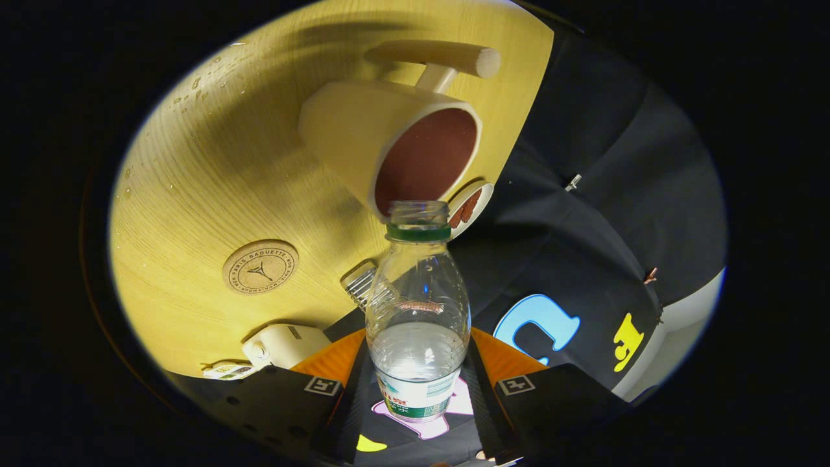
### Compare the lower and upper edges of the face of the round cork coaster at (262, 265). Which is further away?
the lower edge

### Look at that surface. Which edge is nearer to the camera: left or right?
the left edge

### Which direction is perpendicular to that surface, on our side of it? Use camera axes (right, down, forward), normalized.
x=0.70, y=0.61, z=-0.36

